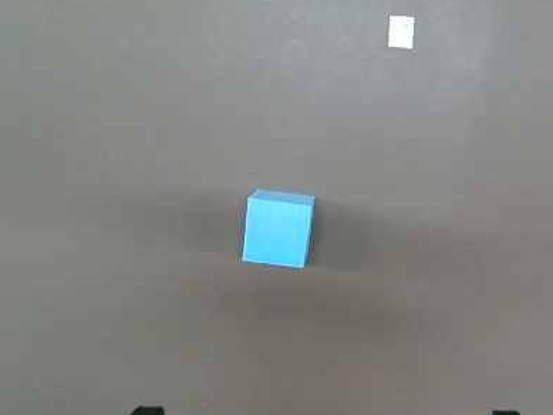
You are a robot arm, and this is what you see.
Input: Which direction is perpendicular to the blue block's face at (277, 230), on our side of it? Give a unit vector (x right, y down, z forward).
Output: [-0.16, 0.16, -0.97]
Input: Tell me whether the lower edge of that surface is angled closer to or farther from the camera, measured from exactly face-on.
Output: farther
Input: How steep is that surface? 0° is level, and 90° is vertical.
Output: 3 degrees
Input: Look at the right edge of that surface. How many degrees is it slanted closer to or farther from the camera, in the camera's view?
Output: 9 degrees closer
